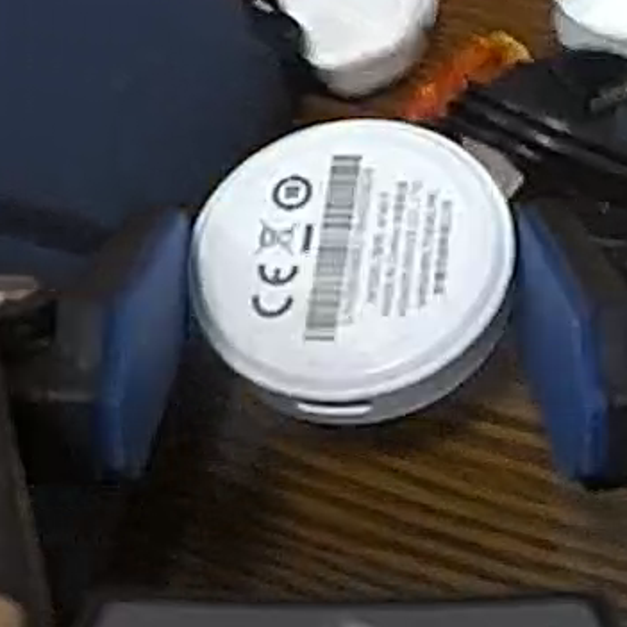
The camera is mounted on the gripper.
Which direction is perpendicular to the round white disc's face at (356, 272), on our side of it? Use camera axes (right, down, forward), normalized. (-0.14, -0.57, -0.81)
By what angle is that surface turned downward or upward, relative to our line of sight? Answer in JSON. {"direction": "up", "degrees": 37}
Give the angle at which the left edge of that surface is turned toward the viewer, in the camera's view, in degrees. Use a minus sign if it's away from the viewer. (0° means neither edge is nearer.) -8
